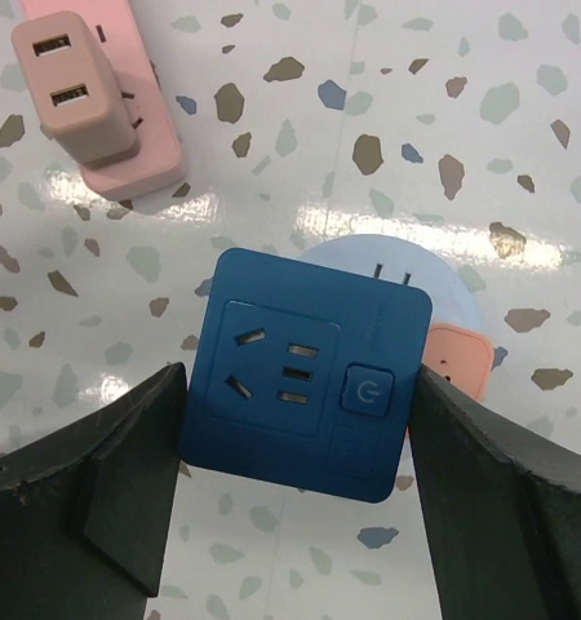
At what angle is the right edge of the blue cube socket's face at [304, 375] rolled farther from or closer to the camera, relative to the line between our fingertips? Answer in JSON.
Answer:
{"direction": "farther", "degrees": 1}
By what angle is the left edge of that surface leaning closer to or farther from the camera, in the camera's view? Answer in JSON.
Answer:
{"direction": "closer", "degrees": 1}
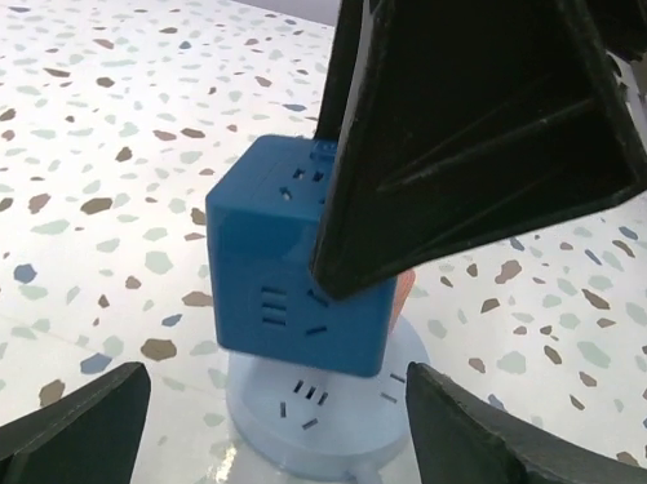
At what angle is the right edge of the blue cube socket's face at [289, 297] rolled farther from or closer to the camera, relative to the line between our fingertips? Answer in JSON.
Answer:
{"direction": "closer", "degrees": 12}
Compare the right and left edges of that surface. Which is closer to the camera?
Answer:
right
